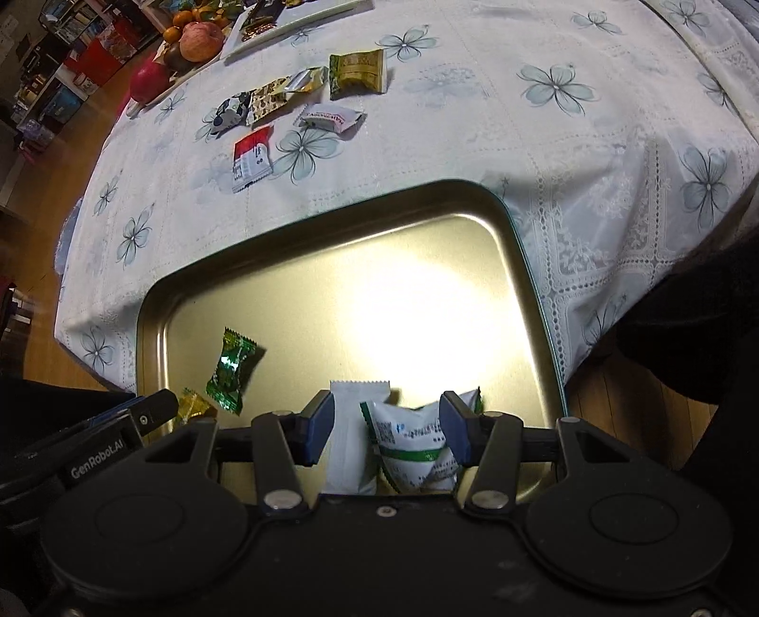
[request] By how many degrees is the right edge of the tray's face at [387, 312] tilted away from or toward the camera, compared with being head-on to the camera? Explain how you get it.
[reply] Normal (right, down, forward): [-0.27, -0.26, -0.93]
Result: 15° toward the camera
